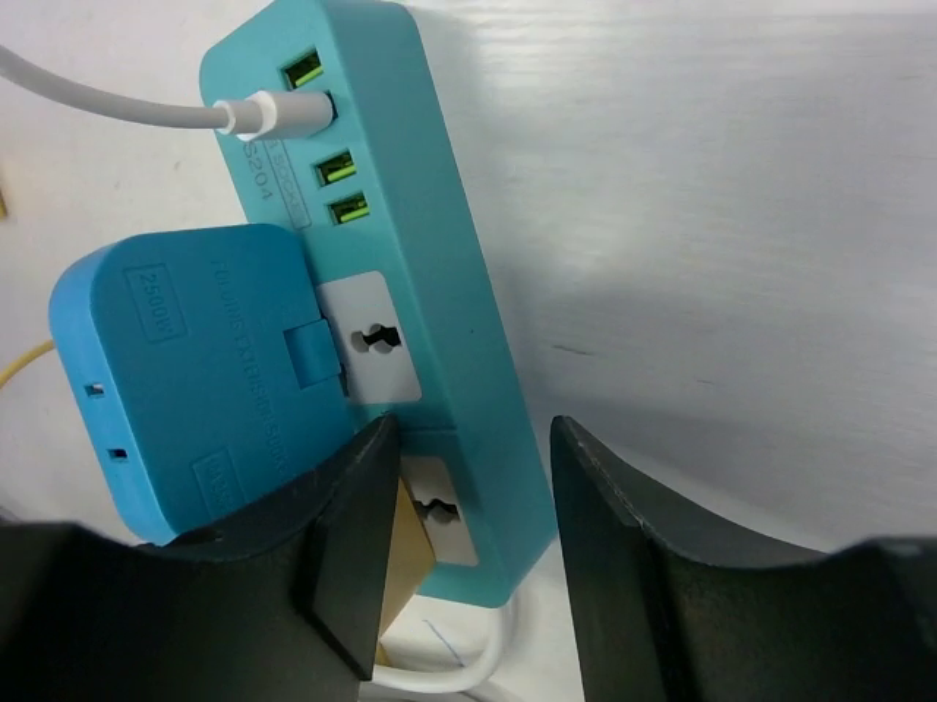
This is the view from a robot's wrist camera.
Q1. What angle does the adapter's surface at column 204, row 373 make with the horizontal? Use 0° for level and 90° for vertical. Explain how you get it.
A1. Normal (right, down, forward): (0.81, -0.11, -0.57)
Up: (-0.53, 0.34, -0.78)
Result: 89°

